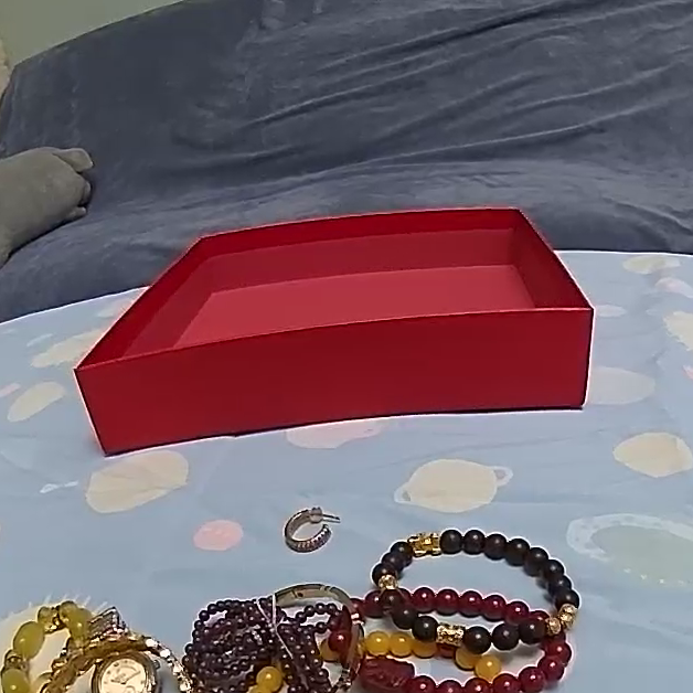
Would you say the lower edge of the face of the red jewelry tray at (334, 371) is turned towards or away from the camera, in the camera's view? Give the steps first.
Normal (right, down, forward): [-0.07, 0.40, -0.92]
Result: away
